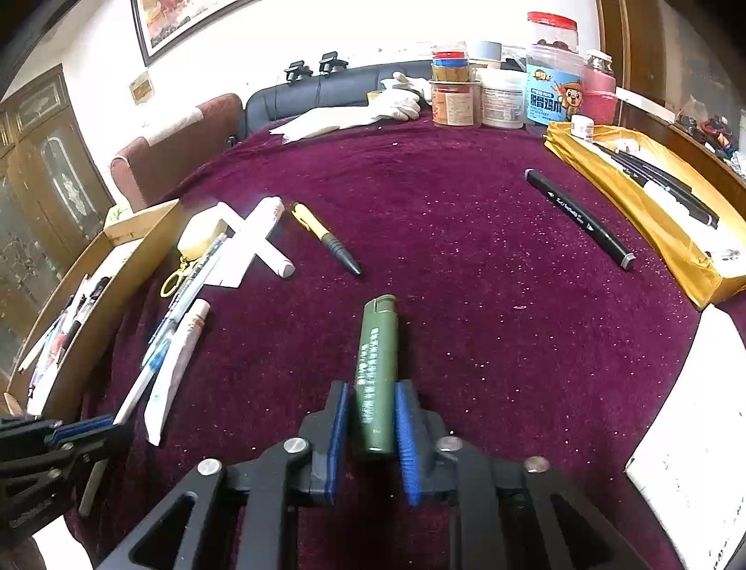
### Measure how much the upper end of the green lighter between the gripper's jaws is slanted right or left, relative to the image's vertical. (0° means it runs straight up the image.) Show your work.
Ends: upper 380,294; lower 372,455
Result: right by 3°

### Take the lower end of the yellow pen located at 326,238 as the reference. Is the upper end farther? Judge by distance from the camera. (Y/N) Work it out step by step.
Ends: upper 292,203; lower 361,274
Axis, lower to upper (right, down, forward): [-0.53, -0.56, 0.64]
Result: Y

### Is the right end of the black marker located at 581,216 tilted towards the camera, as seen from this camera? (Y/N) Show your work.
Ends: right 630,269; left 525,170
Axis, left to right (right, down, forward): [0.20, 0.69, -0.70]
Result: Y

